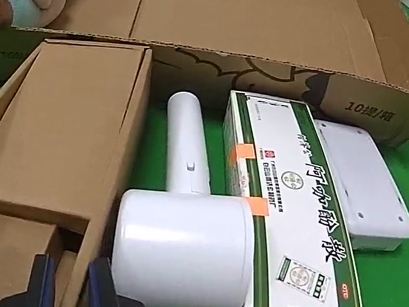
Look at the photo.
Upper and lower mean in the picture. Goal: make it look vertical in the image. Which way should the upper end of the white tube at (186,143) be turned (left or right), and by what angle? turn it 3 degrees right
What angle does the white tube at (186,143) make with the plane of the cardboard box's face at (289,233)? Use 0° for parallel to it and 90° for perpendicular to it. 5 degrees
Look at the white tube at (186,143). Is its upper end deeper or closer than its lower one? deeper
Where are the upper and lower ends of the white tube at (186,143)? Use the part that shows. (183,92) and (188,195)
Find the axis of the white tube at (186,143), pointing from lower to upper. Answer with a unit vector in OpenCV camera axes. x=-0.06, y=-0.58, z=0.81
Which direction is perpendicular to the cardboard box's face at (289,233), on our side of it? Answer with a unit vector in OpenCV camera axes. x=0.16, y=-0.75, z=-0.64
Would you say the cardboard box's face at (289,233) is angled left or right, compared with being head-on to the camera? right
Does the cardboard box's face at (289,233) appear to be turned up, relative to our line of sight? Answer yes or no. yes
